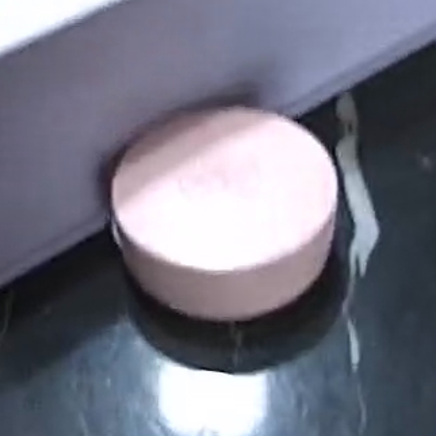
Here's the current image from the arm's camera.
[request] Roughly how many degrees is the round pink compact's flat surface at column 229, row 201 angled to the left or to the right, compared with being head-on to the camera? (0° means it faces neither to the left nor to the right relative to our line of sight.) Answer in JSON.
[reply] {"direction": "left", "degrees": 3}
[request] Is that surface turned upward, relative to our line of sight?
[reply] Yes.
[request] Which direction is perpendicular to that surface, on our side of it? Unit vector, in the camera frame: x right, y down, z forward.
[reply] x=-0.04, y=-0.66, z=-0.75
